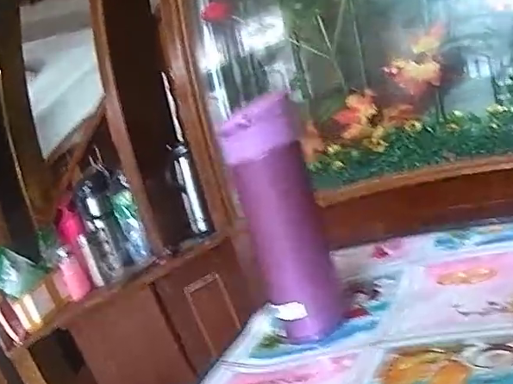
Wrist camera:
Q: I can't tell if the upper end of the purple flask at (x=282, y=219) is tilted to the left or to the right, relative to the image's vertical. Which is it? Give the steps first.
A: Ends: upper (x=253, y=99); lower (x=320, y=339)
Result: left
